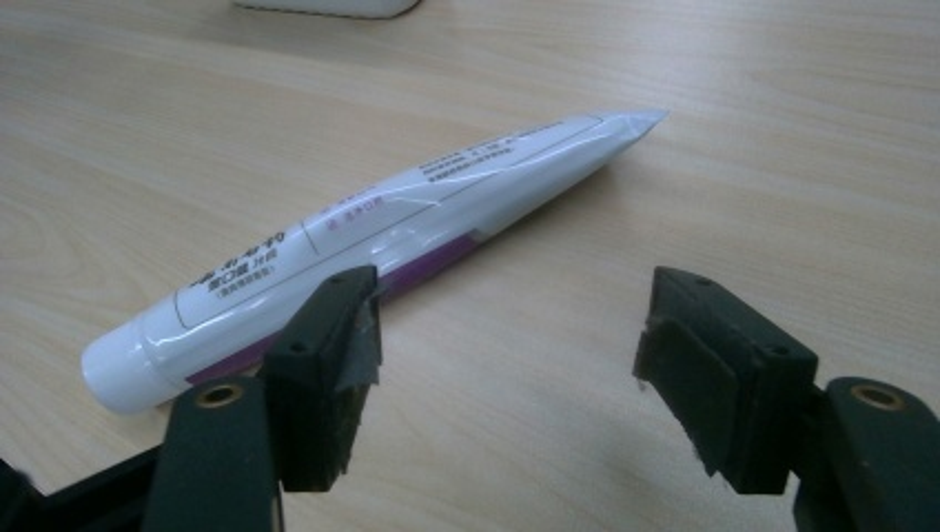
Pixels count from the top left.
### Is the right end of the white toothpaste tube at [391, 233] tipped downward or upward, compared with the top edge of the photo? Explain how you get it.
Ends: right [661, 107]; left [83, 379]
Result: up

